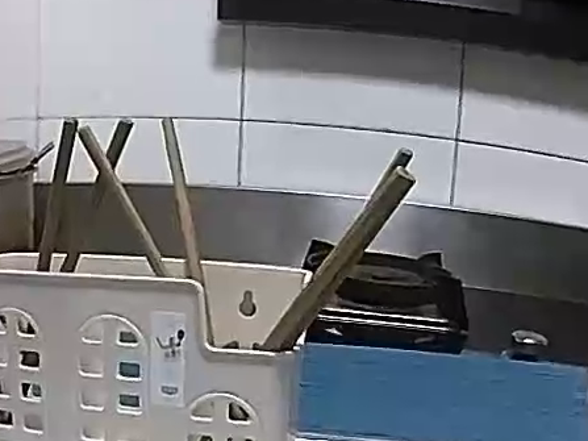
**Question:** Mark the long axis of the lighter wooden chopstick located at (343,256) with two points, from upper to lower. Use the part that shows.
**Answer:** (417,156) and (269,356)

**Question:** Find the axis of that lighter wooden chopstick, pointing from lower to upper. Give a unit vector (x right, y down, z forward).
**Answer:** (0.49, -0.74, -0.46)

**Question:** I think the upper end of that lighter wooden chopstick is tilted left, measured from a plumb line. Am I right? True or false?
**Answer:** false

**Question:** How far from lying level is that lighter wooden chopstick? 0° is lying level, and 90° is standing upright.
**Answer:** 57°

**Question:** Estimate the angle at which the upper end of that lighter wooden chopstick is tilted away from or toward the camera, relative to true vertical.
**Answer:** 20° toward

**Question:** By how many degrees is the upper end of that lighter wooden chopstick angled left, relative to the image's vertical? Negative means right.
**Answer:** -36

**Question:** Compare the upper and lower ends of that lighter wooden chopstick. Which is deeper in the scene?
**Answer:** lower

